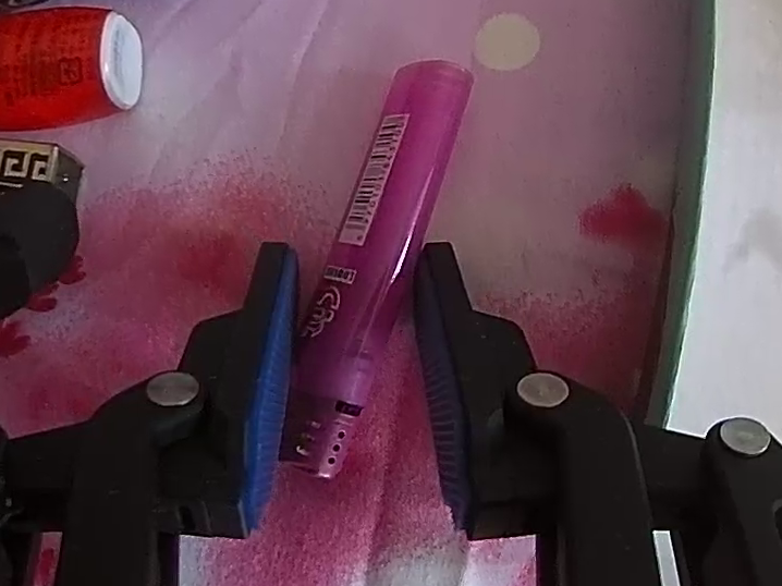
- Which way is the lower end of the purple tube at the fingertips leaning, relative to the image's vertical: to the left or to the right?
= Left.
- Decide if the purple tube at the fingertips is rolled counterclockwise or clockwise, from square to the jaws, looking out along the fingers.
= CW.
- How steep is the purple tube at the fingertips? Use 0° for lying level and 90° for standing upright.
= 2 degrees.
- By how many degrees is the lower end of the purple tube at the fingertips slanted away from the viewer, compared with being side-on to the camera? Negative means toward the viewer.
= -7
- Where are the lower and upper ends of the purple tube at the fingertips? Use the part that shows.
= column 295, row 468 and column 439, row 59
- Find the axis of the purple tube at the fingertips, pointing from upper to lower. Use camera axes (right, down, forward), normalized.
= [-0.32, 0.94, -0.08]
